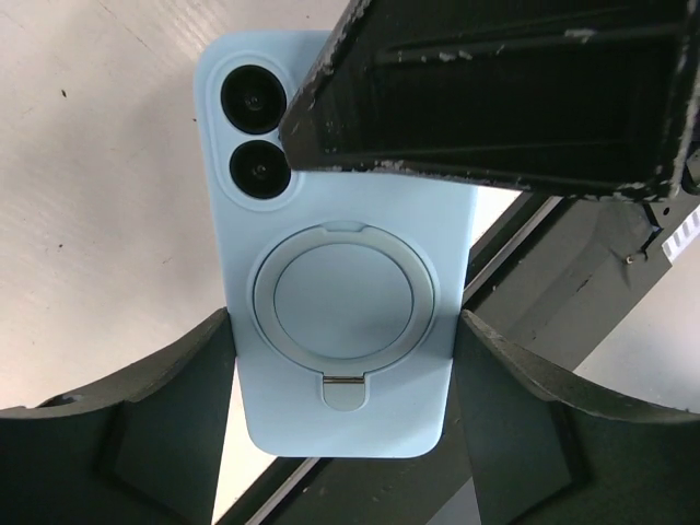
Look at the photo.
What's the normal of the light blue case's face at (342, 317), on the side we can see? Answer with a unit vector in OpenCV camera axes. x=0.00, y=0.44, z=-0.90
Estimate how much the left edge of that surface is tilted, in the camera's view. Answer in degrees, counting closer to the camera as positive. -1
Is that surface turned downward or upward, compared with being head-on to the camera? Down.
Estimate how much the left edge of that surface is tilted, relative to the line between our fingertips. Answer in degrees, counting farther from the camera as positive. 0
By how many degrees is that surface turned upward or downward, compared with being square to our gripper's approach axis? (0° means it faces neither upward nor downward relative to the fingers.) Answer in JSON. {"direction": "up", "degrees": 24}
